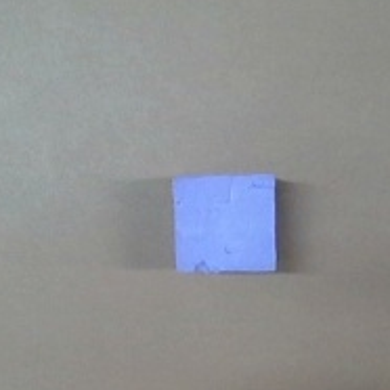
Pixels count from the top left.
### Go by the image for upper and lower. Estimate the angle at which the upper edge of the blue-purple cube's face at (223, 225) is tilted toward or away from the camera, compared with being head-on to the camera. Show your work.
Normal (right, down, forward): [-0.03, 0.02, -1.00]
Result: 3° toward

